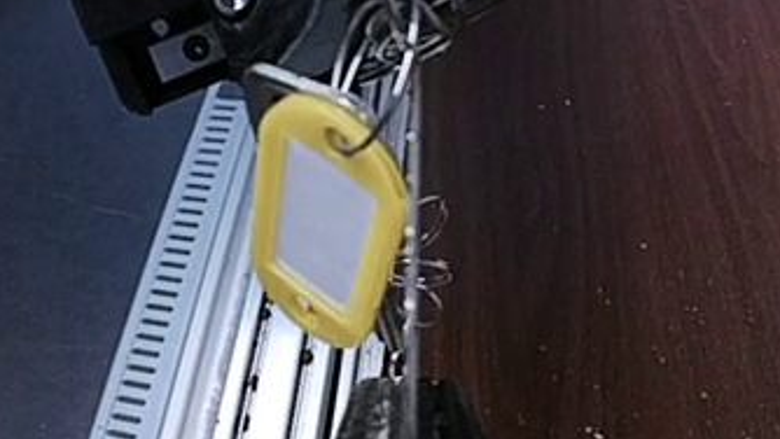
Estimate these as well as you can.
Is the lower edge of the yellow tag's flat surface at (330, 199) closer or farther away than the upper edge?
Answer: Farther away.
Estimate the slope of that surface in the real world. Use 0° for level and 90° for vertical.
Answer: 68°.
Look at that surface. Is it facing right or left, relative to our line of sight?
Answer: Left.
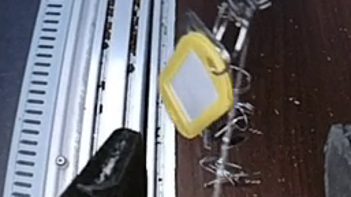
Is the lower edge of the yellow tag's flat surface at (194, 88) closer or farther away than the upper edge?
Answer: Farther away.
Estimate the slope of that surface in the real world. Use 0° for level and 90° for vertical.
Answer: 72°.
